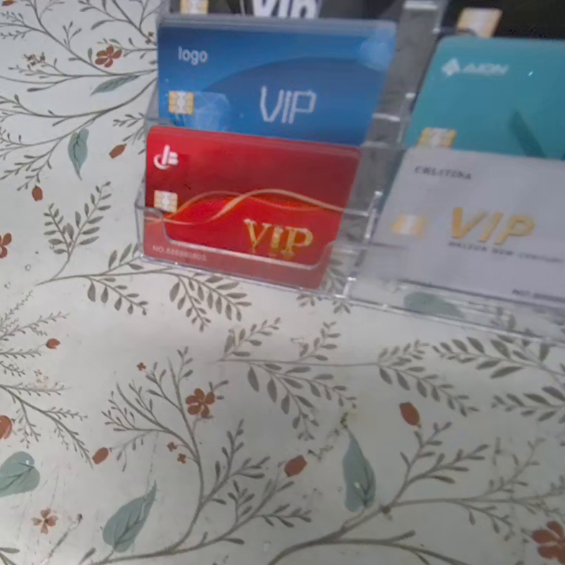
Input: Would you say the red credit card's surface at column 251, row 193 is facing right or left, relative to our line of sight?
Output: left
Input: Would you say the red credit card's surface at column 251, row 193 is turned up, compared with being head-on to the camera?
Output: no
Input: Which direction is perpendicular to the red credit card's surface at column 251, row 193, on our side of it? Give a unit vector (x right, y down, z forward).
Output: [-0.14, 0.50, -0.85]
